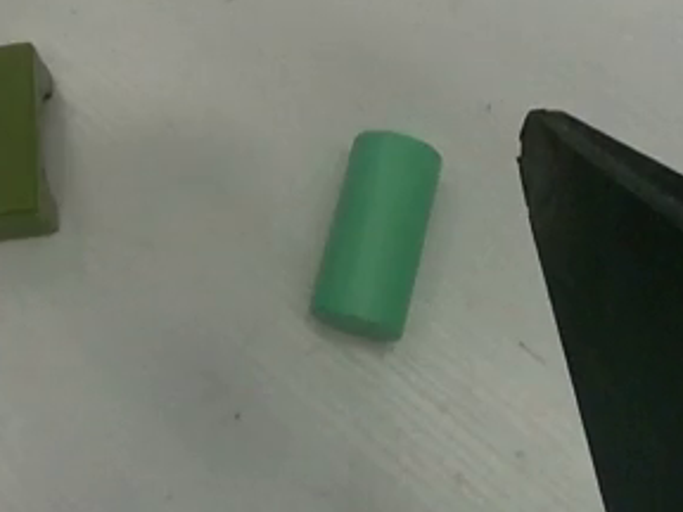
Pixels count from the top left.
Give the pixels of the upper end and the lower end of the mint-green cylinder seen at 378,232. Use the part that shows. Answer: 402,134 and 353,334
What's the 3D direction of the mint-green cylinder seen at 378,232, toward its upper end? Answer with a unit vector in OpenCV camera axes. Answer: x=0.26, y=-0.96, z=0.14
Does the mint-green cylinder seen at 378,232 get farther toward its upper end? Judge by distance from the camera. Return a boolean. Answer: true
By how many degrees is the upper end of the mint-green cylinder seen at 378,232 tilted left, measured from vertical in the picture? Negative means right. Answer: -14
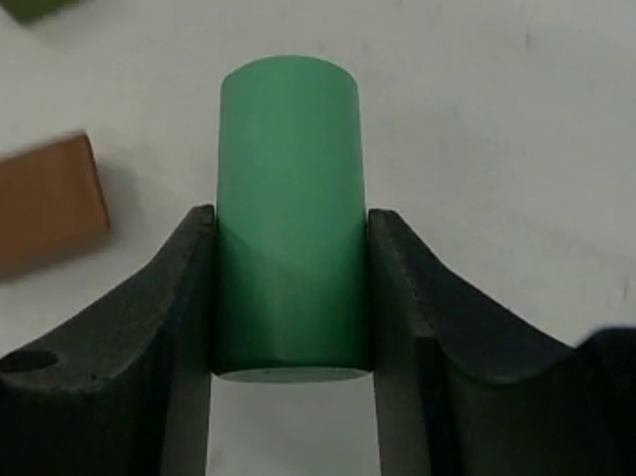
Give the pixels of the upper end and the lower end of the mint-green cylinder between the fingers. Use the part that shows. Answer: 285,55 and 295,382
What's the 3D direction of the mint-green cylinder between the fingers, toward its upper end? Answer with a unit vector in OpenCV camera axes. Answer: x=-0.04, y=-0.97, z=0.25
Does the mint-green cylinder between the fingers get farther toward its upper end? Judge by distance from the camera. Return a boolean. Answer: true
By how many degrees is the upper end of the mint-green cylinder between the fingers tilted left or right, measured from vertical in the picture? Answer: left by 2°
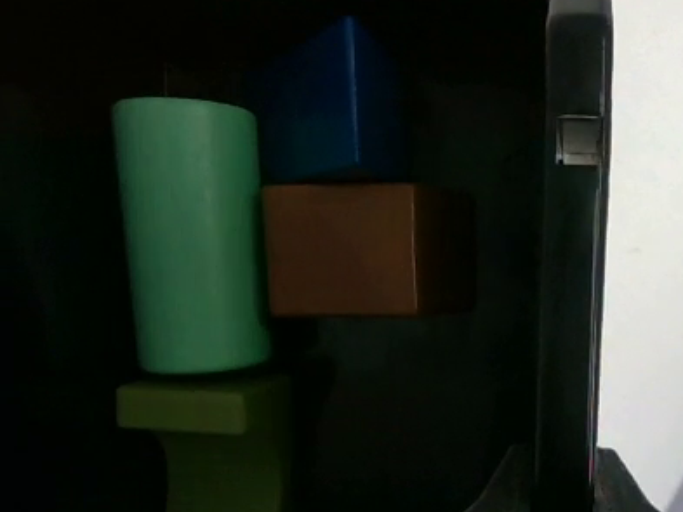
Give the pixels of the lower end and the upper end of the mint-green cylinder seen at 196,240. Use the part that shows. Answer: 207,372 and 185,99
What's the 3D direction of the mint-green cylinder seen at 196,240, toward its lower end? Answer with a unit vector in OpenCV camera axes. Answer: x=0.02, y=1.00, z=0.03
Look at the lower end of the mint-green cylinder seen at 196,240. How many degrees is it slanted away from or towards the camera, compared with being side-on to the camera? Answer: 0°
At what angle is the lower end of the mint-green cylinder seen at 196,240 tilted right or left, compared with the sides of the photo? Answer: right by 5°
